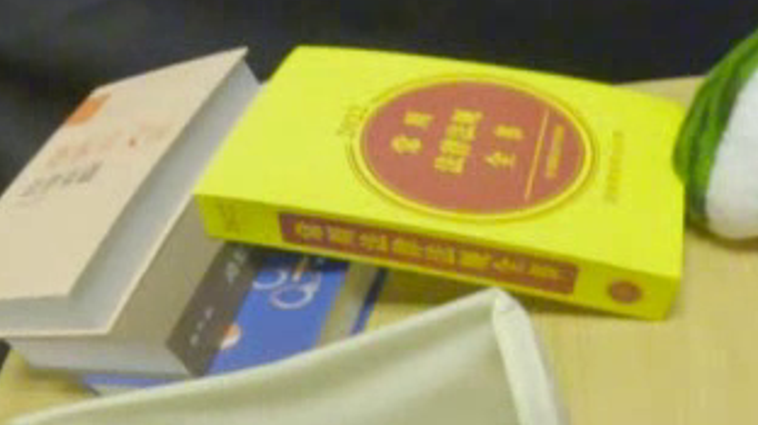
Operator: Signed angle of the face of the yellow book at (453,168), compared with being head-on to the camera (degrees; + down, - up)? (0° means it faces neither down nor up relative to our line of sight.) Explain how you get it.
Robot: Normal (right, down, forward): [-0.08, -0.66, -0.74]
Result: -45
